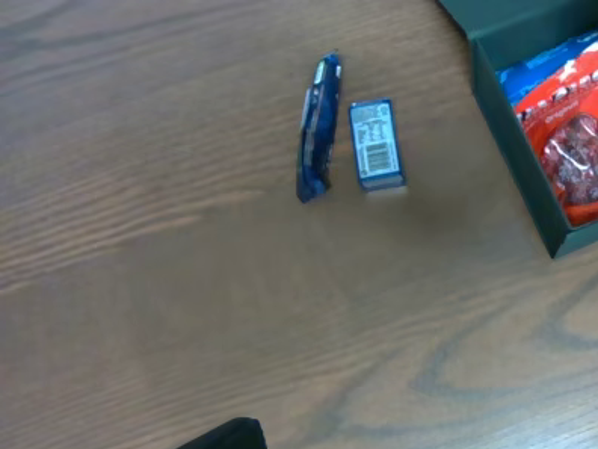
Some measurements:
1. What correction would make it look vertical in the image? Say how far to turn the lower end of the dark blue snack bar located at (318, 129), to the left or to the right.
Turn it to the right by 8°.
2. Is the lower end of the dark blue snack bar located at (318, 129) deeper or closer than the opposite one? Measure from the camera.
Closer.
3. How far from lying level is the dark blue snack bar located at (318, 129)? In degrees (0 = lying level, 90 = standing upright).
0°.
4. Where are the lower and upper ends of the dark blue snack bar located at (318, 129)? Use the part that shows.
(308, 202) and (329, 51)
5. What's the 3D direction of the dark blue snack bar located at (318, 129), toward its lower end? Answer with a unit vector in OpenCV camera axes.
(-0.14, 0.95, -0.27)
